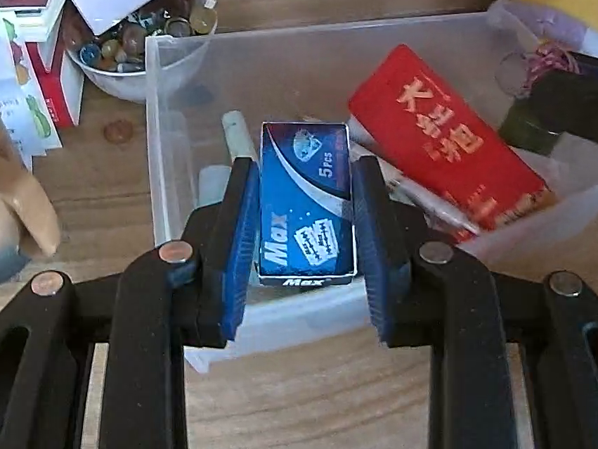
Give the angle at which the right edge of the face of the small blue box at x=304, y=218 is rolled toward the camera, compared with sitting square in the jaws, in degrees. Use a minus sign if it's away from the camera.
-3
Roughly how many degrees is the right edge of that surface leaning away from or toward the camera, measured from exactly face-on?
3 degrees away
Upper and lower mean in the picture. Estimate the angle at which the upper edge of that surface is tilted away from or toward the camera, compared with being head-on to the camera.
11 degrees away
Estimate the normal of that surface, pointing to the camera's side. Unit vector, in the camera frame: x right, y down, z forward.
[0.04, -0.17, -0.98]
